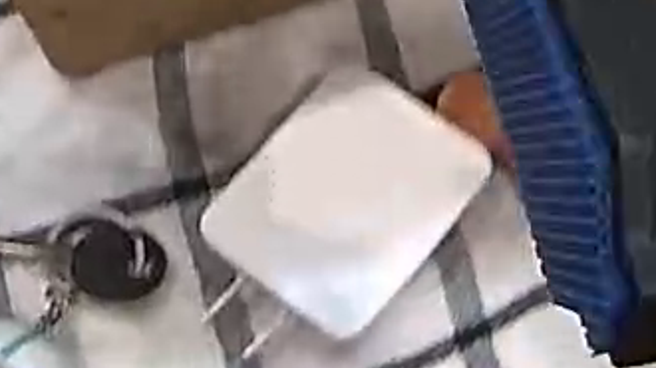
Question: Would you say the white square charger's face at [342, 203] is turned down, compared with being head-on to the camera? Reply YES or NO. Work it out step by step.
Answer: Normal (right, down, forward): (0.04, -0.17, -0.98)
Result: NO

